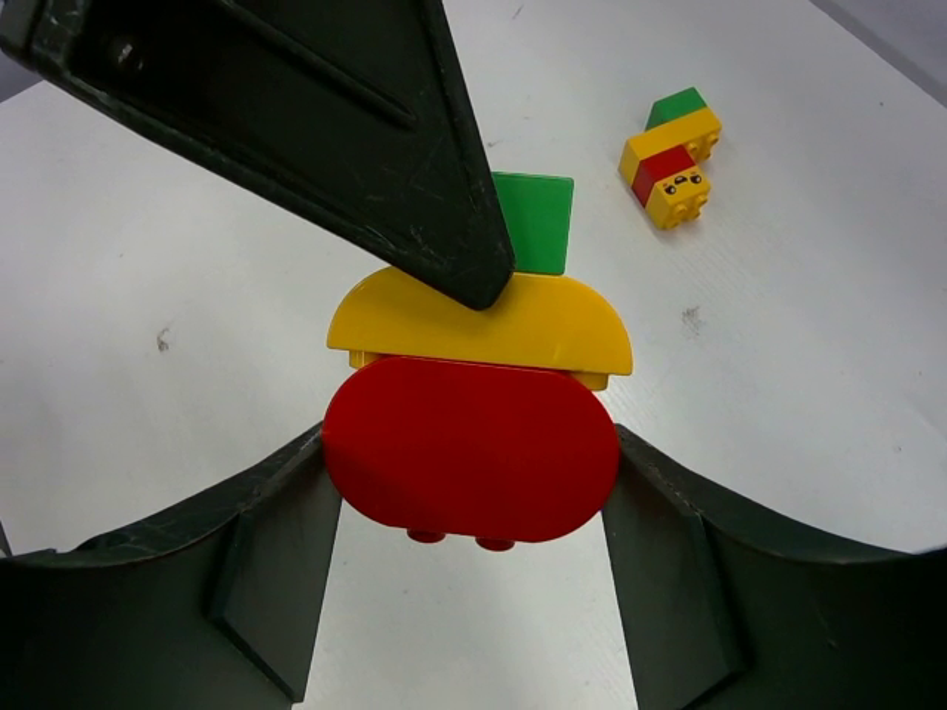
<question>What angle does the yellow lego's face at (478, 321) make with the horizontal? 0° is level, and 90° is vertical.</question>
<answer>21°.</answer>
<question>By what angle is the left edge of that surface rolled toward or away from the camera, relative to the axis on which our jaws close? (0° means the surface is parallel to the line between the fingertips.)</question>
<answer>Away by 2°.</answer>
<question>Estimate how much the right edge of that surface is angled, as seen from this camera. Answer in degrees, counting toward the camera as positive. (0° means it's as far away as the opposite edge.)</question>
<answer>2</answer>
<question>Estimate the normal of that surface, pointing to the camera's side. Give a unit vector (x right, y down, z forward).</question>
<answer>x=-0.05, y=0.03, z=-1.00</answer>
